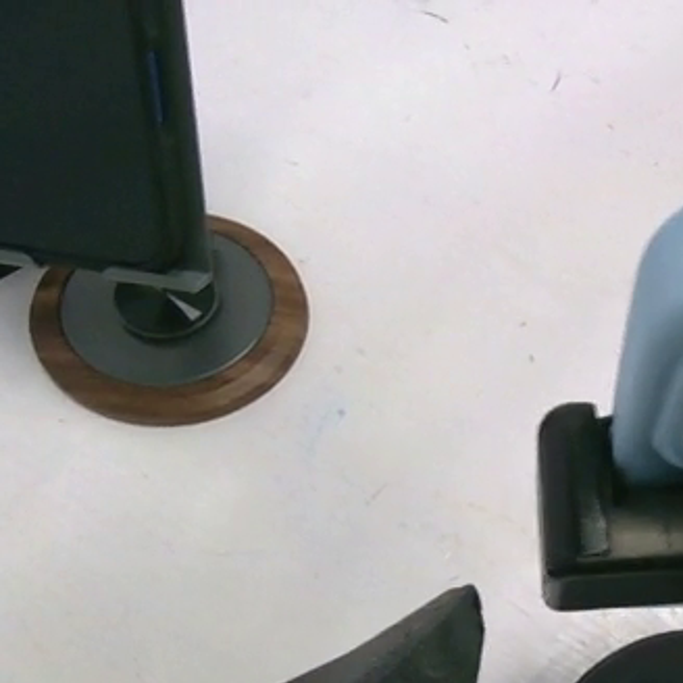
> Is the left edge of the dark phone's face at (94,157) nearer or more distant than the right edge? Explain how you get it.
Normal (right, down, forward): x=-0.27, y=0.34, z=-0.90
Result: more distant
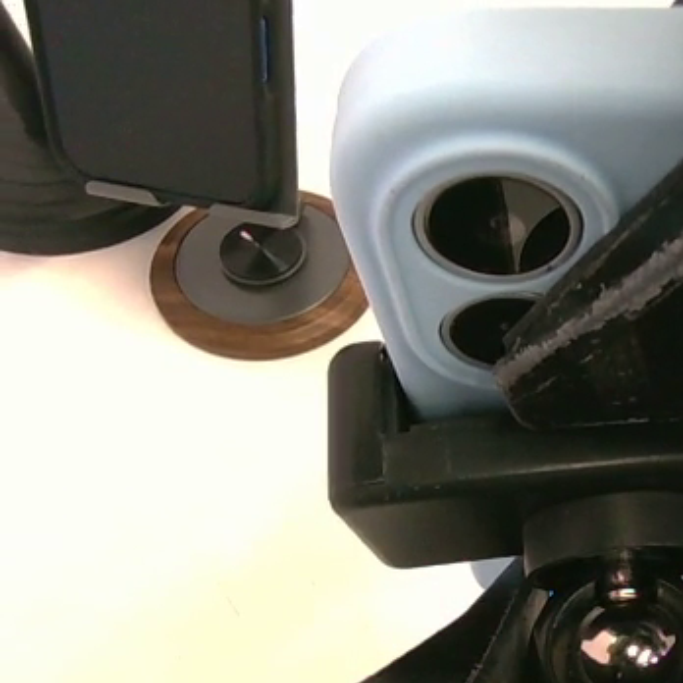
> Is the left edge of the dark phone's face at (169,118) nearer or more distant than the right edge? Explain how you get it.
Normal (right, down, forward): x=-0.38, y=0.28, z=-0.88
Result: more distant
